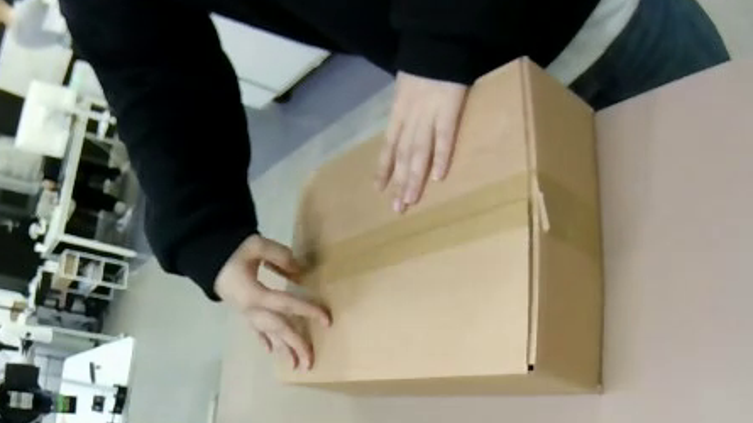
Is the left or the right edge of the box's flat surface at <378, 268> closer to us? right
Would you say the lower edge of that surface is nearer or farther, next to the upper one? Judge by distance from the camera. nearer
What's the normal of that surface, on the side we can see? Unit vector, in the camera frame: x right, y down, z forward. [-0.79, -0.29, -0.54]
